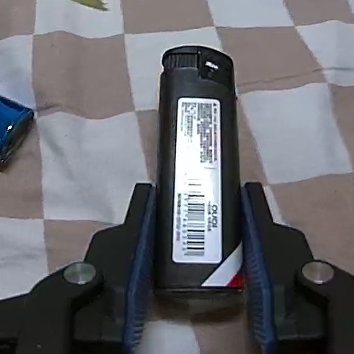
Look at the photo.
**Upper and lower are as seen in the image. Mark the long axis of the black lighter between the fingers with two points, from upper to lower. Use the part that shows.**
(x=198, y=46) and (x=197, y=296)

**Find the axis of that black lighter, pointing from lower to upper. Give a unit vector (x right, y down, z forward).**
[0.02, -0.95, 0.32]

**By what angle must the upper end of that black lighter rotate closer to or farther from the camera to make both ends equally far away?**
Turn it 21 degrees closer to the camera.

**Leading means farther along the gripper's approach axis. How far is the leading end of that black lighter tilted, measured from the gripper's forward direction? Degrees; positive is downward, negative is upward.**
-44

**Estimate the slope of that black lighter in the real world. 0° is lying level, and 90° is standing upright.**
4 degrees.

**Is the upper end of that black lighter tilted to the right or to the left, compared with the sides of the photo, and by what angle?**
0 degrees.

